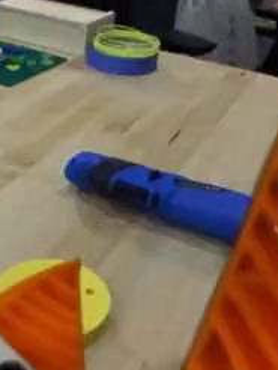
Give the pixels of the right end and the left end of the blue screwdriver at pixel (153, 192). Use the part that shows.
(243, 222) and (66, 163)
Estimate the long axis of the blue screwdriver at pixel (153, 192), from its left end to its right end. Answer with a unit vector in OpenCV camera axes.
[0.89, 0.30, -0.35]
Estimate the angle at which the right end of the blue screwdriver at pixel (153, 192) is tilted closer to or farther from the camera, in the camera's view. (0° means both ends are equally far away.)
20° closer to the camera.
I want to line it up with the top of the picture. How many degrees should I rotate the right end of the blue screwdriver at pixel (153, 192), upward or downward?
Turn it 19° upward.
